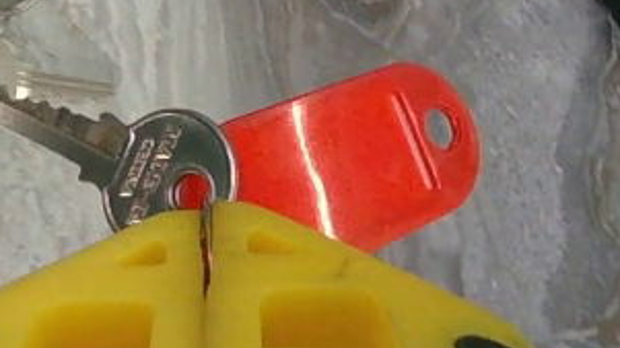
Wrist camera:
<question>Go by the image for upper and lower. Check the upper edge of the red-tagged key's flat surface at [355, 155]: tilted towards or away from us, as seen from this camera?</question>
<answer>away</answer>
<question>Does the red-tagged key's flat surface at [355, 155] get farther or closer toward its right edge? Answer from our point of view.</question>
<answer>farther</answer>
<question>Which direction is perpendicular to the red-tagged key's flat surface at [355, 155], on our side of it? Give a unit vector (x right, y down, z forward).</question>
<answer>(0.48, -0.11, -0.87)</answer>
